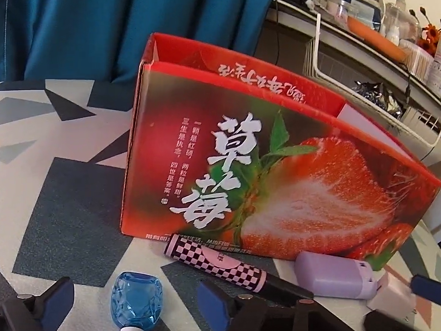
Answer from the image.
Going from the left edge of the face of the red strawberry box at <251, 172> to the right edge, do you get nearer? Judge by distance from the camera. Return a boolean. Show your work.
Normal (right, down, forward): x=0.16, y=0.51, z=-0.85
Result: False
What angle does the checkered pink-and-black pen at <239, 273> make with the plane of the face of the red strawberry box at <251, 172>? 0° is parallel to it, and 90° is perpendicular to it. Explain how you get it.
Ends: right <310, 302>; left <167, 243>
Axis, left to right (right, down, forward): x=0.93, y=0.36, z=0.01
Other normal: x=0.16, y=0.51, z=-0.85
Result: 19°
